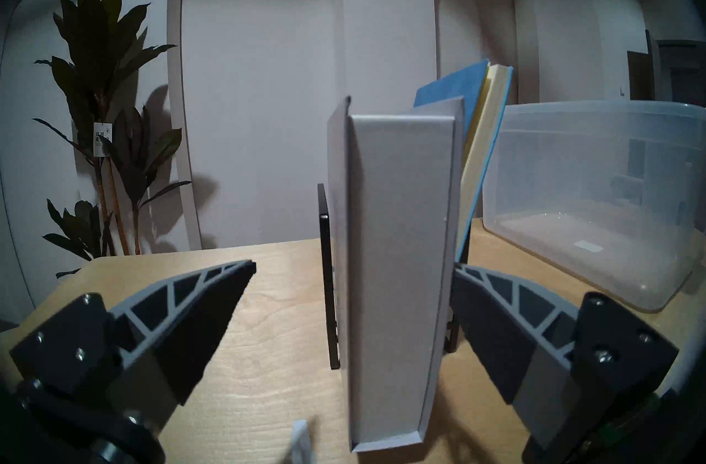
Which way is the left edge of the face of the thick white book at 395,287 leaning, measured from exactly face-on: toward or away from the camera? Toward.
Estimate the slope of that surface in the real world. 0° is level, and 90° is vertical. 89 degrees.
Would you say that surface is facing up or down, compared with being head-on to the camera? Down.
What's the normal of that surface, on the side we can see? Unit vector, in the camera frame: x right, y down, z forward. (0.13, 0.33, -0.93)
